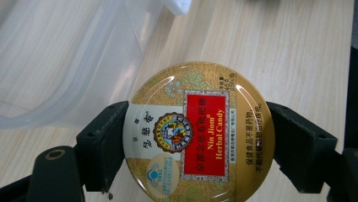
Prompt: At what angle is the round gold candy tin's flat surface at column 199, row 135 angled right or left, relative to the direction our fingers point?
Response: 3° left

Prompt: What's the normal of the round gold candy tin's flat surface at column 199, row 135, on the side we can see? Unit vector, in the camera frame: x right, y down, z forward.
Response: [-0.04, -0.11, -0.99]

